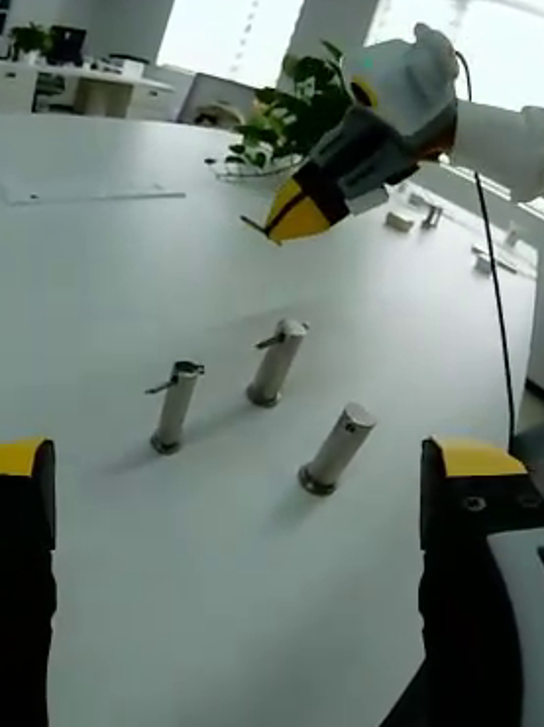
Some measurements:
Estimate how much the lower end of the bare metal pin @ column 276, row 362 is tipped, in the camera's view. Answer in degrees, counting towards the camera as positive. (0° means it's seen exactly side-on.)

-37

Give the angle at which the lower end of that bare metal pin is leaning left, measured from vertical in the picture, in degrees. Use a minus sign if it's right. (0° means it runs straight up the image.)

23

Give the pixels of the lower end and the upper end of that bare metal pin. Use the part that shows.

column 258, row 405 and column 294, row 319

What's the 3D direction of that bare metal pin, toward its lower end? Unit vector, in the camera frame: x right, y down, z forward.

(-0.30, 0.74, 0.60)

